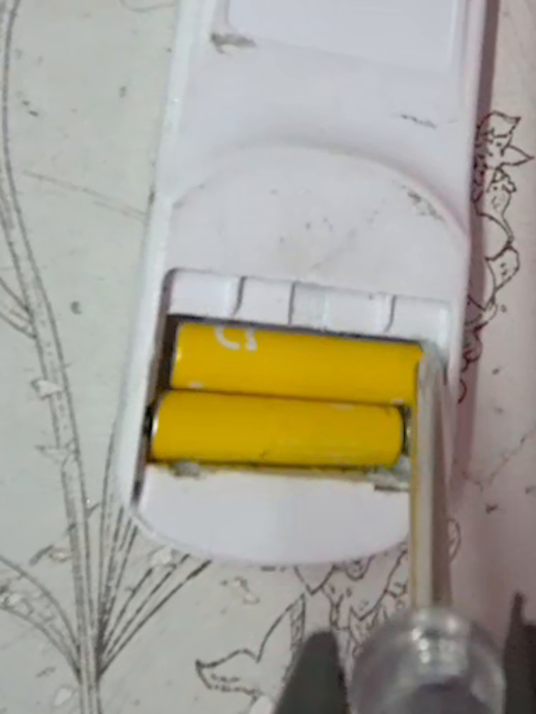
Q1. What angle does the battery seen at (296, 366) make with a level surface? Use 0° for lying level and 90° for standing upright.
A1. 0 deg.

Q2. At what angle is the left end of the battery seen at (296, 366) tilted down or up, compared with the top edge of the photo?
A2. 6 deg up.

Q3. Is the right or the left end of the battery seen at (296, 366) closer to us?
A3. Left.

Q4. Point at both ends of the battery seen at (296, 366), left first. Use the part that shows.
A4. (170, 353) and (419, 378)

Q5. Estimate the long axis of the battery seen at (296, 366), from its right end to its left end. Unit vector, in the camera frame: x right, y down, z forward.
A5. (-0.98, -0.11, -0.19)

